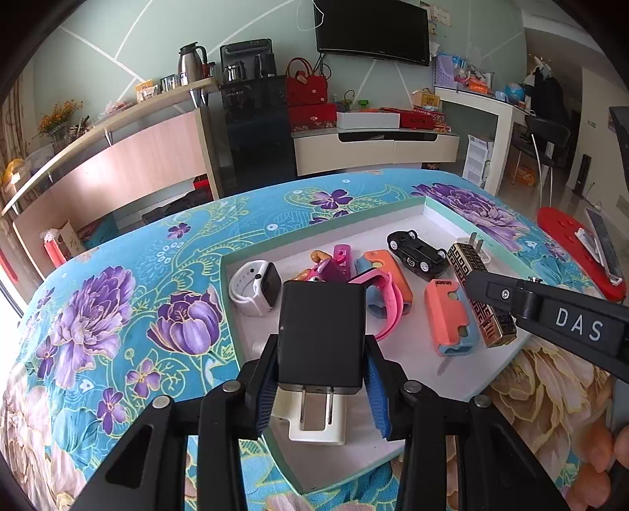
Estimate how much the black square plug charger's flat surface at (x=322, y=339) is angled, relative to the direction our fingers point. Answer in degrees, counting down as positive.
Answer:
-44
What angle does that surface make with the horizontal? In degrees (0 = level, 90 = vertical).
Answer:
16°
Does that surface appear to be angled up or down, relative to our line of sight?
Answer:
up
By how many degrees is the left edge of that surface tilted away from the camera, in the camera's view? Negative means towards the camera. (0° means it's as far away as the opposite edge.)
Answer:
1
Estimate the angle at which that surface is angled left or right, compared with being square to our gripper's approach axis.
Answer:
4° left
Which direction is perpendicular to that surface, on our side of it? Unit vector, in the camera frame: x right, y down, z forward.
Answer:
[-0.05, -0.56, -0.83]
